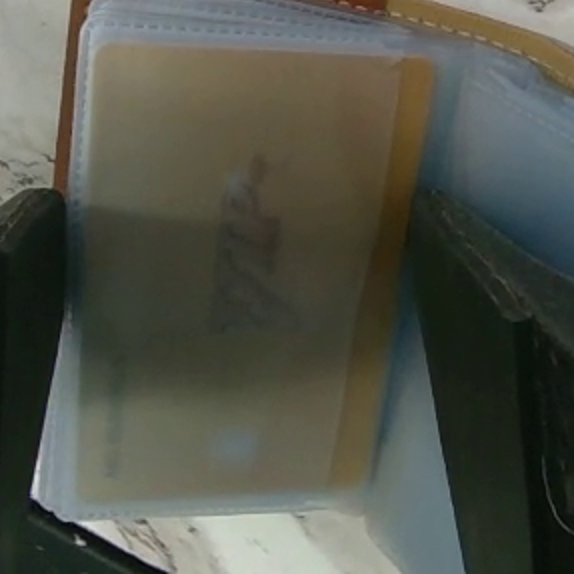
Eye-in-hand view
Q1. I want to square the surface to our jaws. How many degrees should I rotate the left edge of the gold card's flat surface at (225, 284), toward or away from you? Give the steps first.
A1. Normal (right, down, forward): (0.14, 0.42, -0.90)
Line between the fingertips: (1.00, -0.01, 0.01)
Result: Turn it away from me by 7°

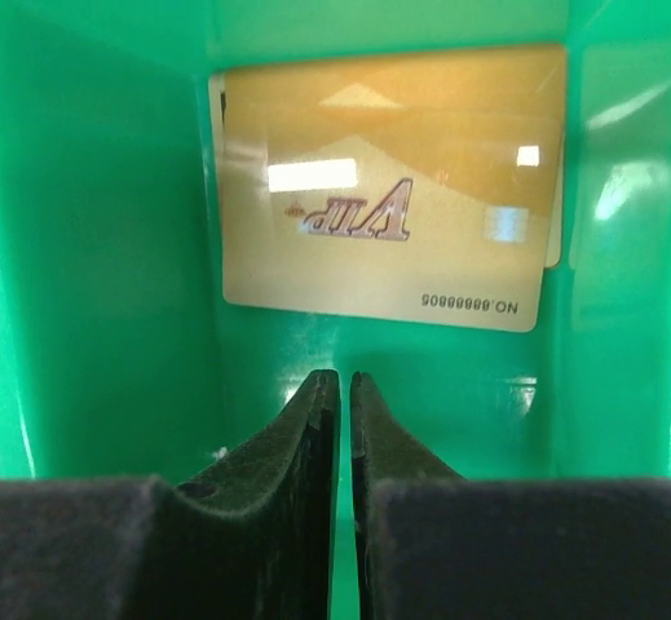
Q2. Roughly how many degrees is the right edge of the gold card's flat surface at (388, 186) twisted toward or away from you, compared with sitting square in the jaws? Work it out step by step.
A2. Normal (right, down, forward): (-0.23, 0.25, -0.94)
Line between the fingertips: (1.00, -0.01, -0.06)
Result: Toward me by 10°

